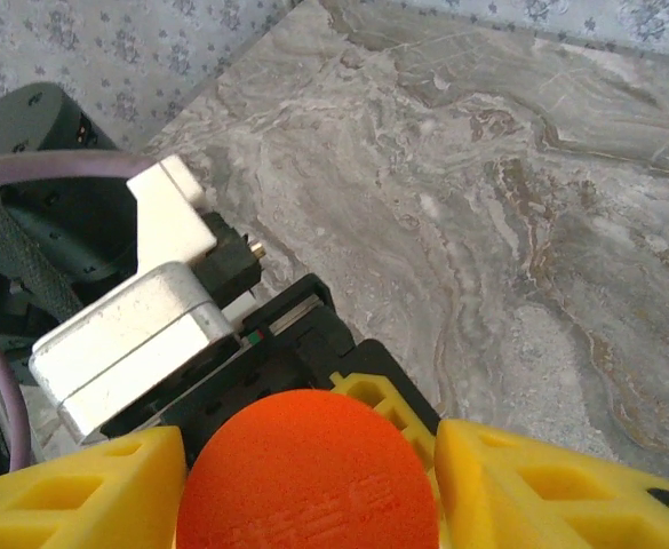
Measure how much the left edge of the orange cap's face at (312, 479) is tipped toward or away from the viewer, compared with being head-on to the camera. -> 0 degrees
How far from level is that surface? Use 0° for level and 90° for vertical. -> 19 degrees
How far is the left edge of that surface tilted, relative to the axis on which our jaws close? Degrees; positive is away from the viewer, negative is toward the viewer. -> 0
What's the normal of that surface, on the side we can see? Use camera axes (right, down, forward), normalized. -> x=0.04, y=-0.54, z=-0.84
